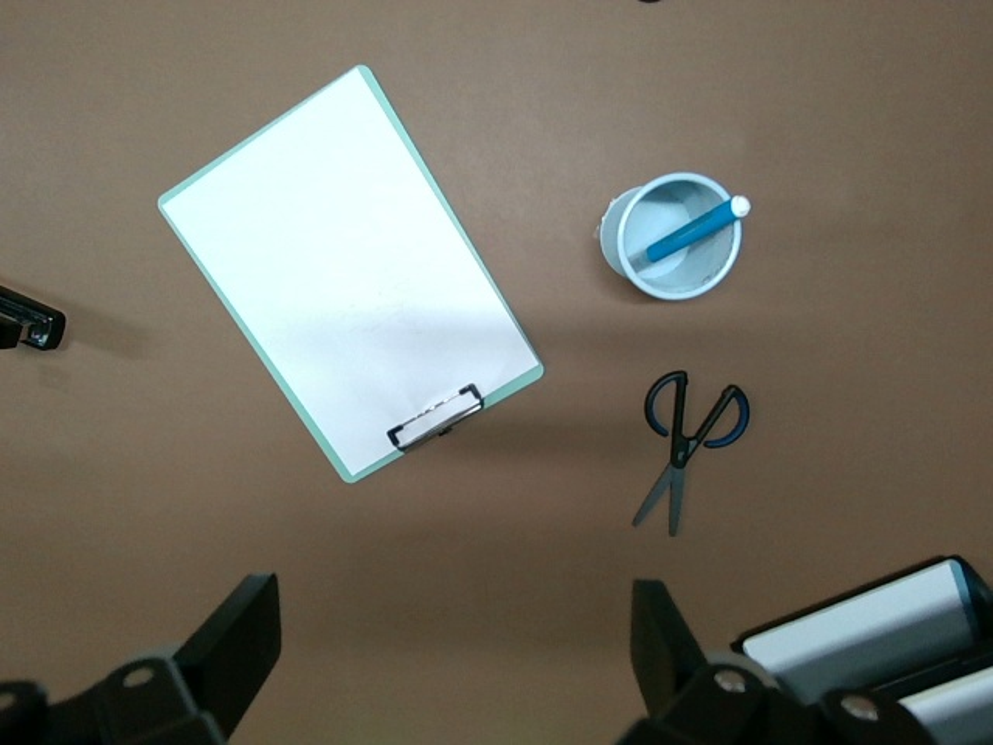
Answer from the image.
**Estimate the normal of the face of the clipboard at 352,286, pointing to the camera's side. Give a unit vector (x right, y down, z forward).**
[-0.02, 0.21, -0.98]

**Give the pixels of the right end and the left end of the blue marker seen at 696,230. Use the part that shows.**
748,201 and 647,256

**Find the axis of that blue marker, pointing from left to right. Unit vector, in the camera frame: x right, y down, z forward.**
[0.43, -0.19, -0.88]

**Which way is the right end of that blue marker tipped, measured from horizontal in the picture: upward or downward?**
upward

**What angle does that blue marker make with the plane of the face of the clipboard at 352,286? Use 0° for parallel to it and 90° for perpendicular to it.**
54 degrees

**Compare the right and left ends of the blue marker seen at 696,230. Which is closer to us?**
the right end

